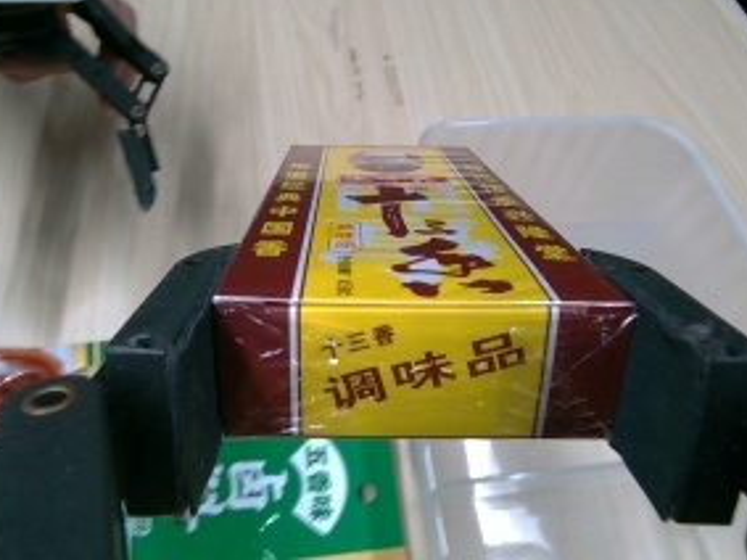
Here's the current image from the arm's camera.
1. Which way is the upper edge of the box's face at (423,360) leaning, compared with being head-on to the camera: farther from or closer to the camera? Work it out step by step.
Normal (right, down, forward): [0.05, 0.35, -0.93]
Result: Closer.
